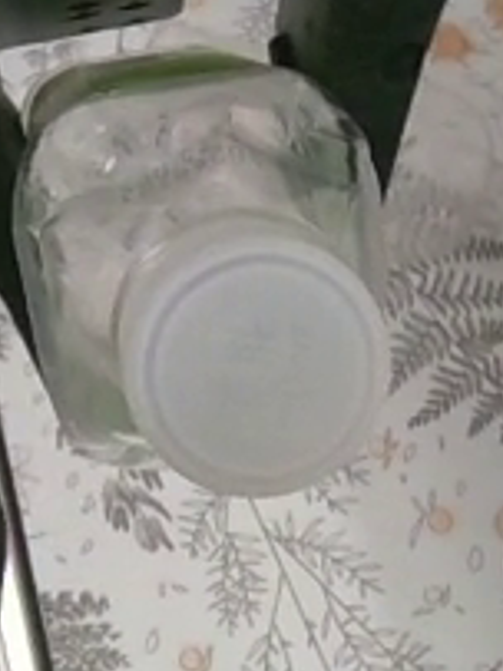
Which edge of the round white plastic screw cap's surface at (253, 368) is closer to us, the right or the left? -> left
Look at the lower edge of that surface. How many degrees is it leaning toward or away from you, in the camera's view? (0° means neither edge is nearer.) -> away by 13°
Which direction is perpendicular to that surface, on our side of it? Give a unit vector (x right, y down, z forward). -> x=0.15, y=0.19, z=-0.97
